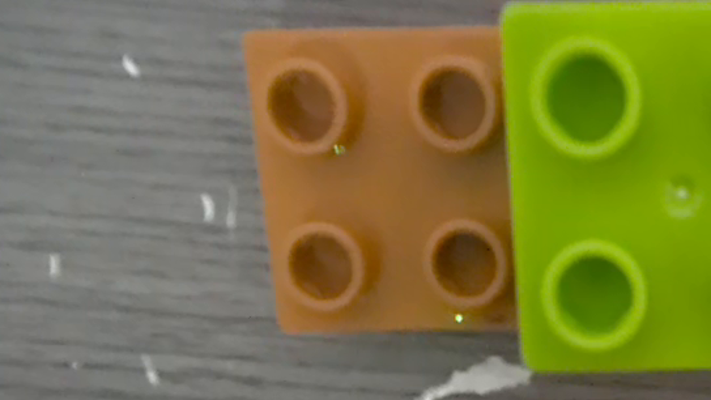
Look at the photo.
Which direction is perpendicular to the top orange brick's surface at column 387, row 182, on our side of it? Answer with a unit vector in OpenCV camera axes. [-0.31, 0.12, -0.94]
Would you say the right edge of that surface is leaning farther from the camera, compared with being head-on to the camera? Nope
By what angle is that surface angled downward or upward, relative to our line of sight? Down by 6 deg
